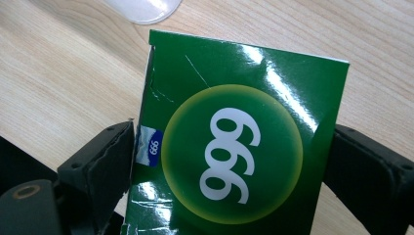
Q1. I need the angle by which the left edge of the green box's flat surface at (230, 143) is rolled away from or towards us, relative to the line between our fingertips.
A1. 4 degrees away from us

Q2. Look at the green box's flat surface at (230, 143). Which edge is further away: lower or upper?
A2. the lower edge

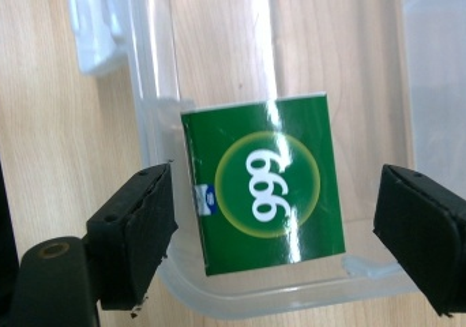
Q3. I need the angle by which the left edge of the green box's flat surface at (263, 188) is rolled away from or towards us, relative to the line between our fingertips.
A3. 5 degrees towards us

